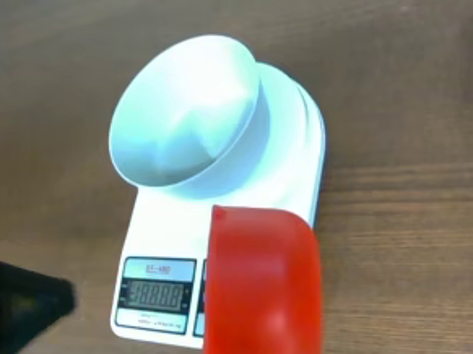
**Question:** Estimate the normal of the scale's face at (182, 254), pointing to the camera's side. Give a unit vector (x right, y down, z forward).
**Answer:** x=-0.48, y=-0.33, z=-0.81

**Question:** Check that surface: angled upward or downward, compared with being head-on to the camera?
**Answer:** upward

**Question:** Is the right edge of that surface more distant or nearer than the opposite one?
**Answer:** nearer

